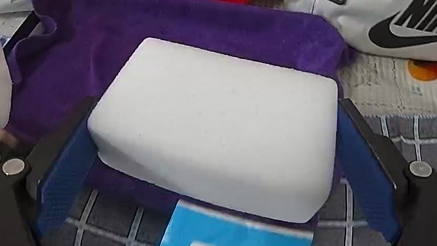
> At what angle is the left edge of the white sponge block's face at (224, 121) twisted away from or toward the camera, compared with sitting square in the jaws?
0 degrees
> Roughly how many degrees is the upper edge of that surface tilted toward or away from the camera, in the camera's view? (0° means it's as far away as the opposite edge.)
away by 33 degrees
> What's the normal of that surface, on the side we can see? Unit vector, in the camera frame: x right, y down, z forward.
x=0.01, y=-0.54, z=-0.84
